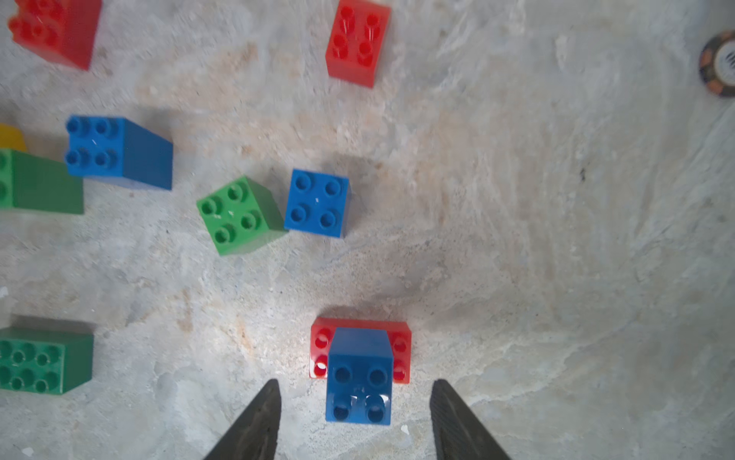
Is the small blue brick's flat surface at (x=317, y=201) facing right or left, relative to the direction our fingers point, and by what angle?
2° left
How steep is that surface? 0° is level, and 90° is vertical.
2°
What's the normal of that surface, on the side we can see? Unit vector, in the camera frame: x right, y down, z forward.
(0.00, 0.01, -1.00)
